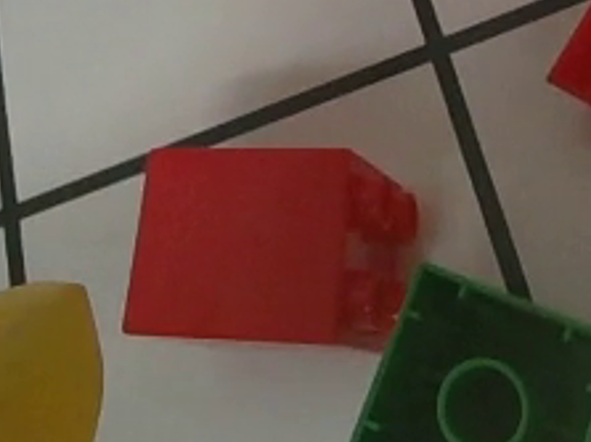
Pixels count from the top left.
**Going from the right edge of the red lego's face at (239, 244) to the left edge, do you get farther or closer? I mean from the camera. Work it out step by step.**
Normal (right, down, forward): x=-0.35, y=-0.16, z=-0.92
Result: farther

